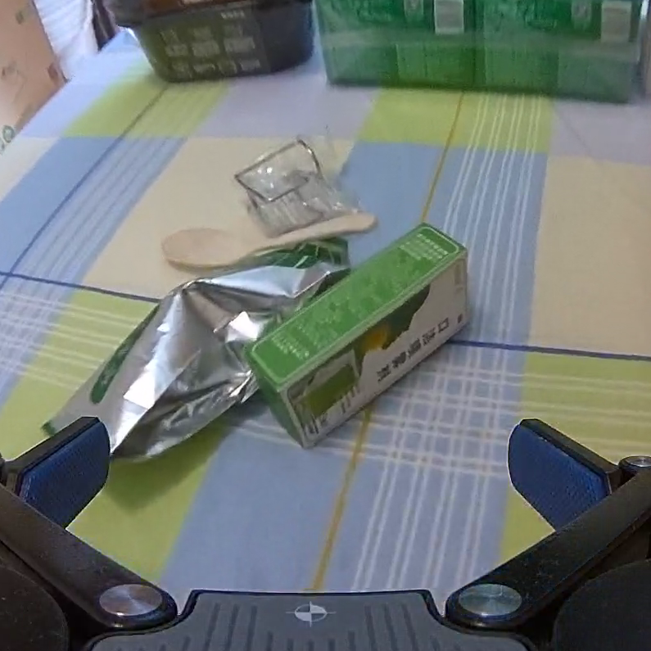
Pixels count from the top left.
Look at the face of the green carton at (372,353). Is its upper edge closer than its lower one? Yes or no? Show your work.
Normal (right, down, forward): (0.58, 0.51, -0.63)
Result: Yes.
